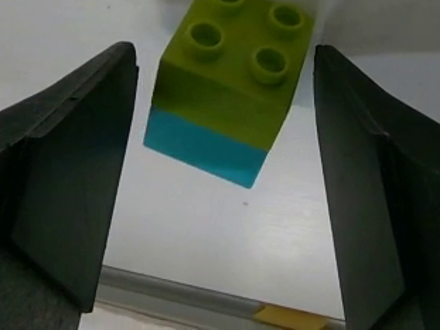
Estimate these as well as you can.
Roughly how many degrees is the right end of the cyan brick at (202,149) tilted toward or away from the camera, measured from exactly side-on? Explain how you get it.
Ends: right (260,173); left (144,125)
Axis, left to right (right, down, forward): (0.93, 0.37, 0.04)
Result: 0°
